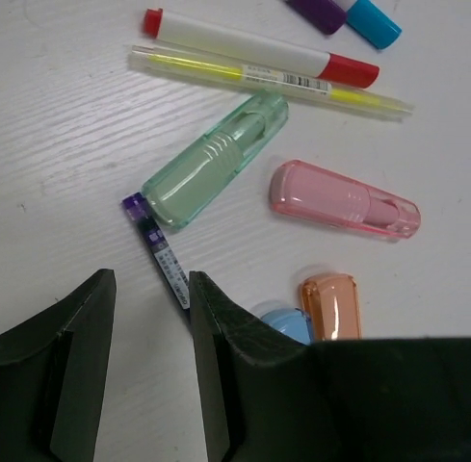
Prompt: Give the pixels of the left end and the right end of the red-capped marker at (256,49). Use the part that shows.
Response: (143,20) and (375,81)

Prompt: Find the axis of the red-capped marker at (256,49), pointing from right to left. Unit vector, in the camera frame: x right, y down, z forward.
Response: [-0.92, -0.15, -0.36]

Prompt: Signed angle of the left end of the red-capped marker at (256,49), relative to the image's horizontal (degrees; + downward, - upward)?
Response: -15

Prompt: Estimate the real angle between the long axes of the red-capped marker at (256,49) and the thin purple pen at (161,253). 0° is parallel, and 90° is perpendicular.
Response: 53°

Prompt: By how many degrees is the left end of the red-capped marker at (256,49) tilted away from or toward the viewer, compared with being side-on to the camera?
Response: toward by 19°

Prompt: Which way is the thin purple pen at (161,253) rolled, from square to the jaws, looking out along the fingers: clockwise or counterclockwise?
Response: CCW

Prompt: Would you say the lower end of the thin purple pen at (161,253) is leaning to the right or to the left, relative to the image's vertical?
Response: right

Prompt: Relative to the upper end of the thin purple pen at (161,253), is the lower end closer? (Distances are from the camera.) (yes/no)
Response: no

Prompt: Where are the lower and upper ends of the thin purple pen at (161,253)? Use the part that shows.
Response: (193,311) and (130,195)

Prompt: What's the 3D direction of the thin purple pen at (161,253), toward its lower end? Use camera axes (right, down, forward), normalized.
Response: [0.44, 0.88, 0.20]

